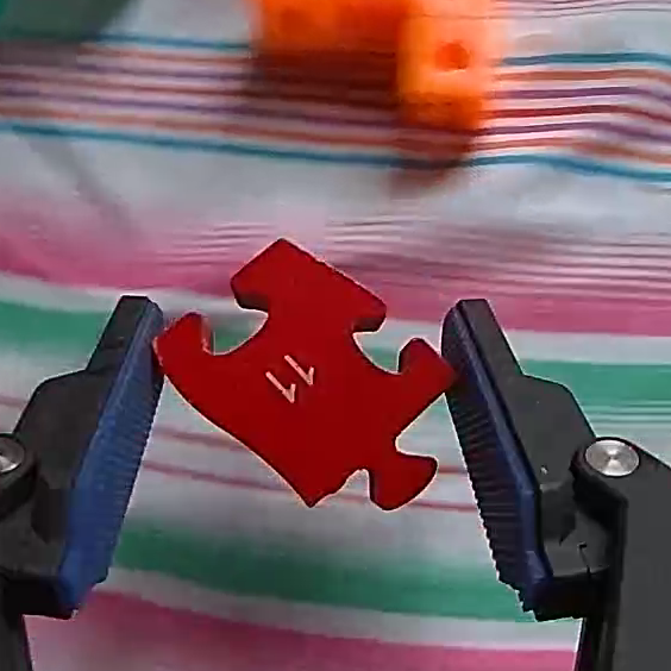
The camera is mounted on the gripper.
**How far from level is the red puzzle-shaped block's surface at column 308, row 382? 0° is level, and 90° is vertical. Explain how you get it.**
Normal (right, down, forward): [0.06, -0.26, -0.96]
Up: [-0.05, -0.20, -0.98]
Result: 7°

